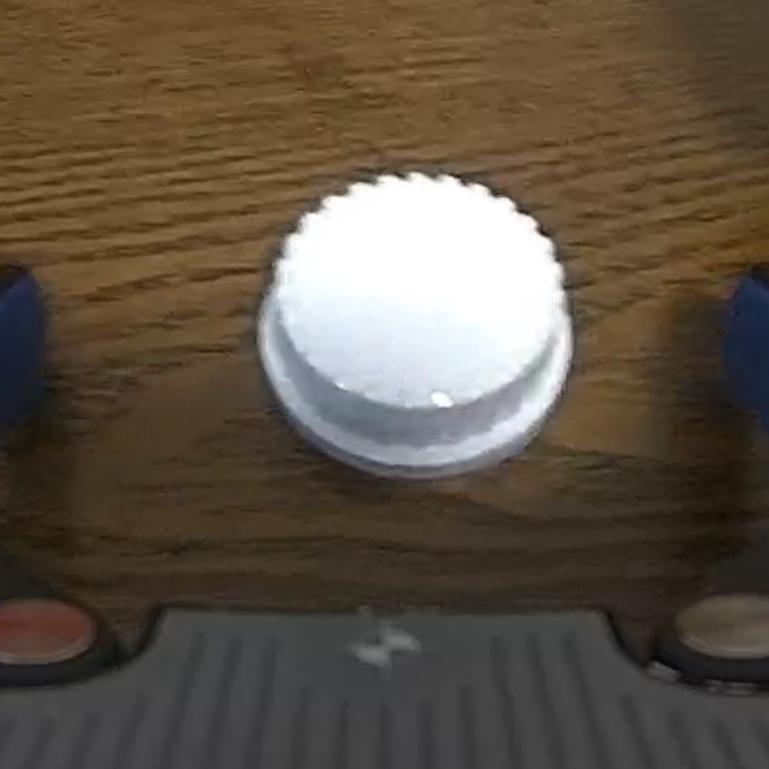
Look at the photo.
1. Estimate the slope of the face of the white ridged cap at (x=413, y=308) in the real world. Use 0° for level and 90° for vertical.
3°
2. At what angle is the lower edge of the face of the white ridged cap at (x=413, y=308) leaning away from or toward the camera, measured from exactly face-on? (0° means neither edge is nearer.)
toward the camera by 31°
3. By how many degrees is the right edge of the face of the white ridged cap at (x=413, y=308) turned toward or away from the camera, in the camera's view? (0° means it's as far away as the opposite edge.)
away from the camera by 2°
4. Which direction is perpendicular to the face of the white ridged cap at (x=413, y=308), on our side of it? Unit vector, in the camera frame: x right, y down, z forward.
x=0.01, y=-0.46, z=-0.89
